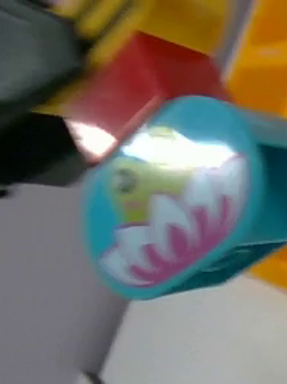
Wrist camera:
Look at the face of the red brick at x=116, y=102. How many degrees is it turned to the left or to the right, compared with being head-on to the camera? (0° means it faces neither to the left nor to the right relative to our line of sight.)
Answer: To the left by 44°
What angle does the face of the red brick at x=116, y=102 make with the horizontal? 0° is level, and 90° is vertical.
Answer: 32°
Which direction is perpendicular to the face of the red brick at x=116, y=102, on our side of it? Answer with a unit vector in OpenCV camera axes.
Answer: [-0.67, -0.01, -0.74]
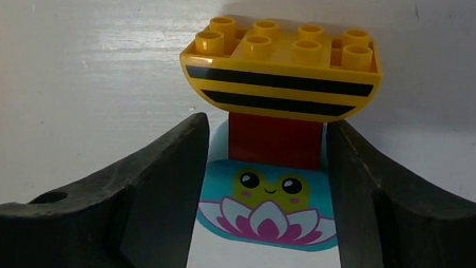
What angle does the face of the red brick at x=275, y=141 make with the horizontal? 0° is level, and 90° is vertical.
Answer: 4°
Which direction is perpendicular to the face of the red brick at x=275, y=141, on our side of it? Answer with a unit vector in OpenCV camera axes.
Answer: [-0.25, 0.47, -0.85]
